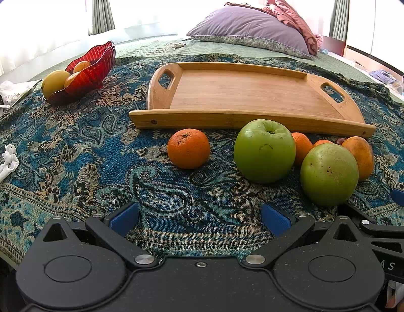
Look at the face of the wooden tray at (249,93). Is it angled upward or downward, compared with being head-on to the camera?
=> up
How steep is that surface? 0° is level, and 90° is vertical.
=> 1 degree
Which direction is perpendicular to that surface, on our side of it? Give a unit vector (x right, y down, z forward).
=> (-0.01, -0.74, -0.67)
